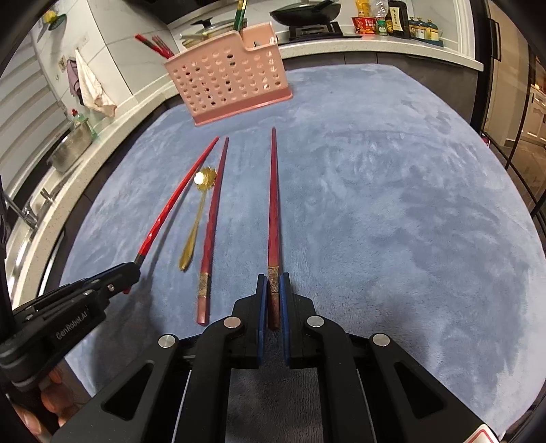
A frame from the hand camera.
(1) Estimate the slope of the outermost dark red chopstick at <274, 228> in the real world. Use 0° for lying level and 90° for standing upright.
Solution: 4 degrees
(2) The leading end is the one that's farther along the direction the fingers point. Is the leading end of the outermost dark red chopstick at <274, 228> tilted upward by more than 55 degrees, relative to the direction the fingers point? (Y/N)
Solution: N
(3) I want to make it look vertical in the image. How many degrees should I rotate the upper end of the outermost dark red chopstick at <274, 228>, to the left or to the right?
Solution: 0 degrees
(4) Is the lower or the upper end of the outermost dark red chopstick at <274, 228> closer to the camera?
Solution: The lower end
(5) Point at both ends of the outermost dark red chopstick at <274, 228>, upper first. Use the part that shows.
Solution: <274, 127> and <274, 329>
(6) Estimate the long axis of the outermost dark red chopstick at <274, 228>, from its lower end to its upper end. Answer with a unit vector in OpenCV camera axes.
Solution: x=0.00, y=-0.76, z=0.65
